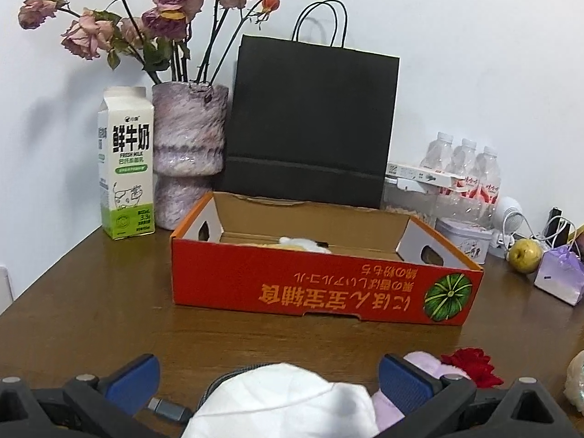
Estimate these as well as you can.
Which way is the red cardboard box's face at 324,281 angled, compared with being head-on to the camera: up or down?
Down.
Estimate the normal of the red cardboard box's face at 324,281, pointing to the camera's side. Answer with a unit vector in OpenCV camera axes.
(0.05, 0.31, -0.95)
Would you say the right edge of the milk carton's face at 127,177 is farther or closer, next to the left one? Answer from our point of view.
Farther.
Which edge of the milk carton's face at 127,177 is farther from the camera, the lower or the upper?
Lower.
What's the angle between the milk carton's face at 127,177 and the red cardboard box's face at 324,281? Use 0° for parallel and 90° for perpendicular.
41 deg.
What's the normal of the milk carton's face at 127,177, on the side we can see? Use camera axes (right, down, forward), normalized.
(0.69, 0.26, -0.68)
